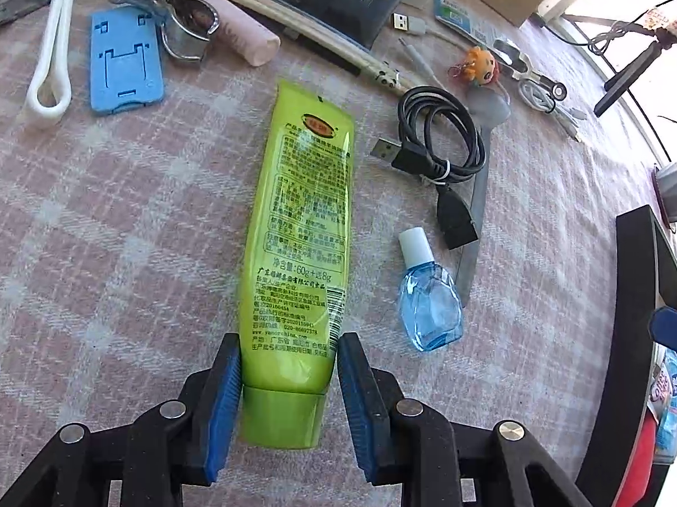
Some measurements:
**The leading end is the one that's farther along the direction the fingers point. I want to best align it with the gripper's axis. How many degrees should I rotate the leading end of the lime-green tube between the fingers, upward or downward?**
turn it 54° downward

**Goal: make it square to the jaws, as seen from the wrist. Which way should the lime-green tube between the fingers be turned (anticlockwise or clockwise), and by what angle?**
turn it 8° anticlockwise

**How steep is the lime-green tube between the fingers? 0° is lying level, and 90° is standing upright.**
6°

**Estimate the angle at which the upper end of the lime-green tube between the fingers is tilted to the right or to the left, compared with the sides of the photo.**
6° to the right

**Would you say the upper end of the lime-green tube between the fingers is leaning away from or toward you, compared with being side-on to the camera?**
away from me

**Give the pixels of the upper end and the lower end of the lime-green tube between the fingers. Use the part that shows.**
(317, 84) and (276, 449)

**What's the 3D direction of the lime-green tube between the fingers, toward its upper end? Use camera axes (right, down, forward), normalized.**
(0.06, -0.93, 0.37)

